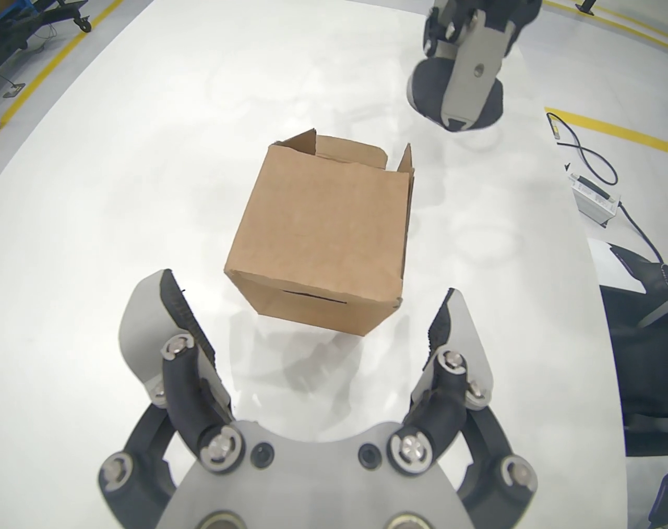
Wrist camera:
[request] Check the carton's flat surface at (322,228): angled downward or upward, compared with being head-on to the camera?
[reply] upward
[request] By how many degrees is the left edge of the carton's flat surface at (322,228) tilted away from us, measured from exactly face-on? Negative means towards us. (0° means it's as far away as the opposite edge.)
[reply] -7
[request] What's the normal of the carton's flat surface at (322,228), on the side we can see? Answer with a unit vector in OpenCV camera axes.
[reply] (0.13, -0.45, -0.88)
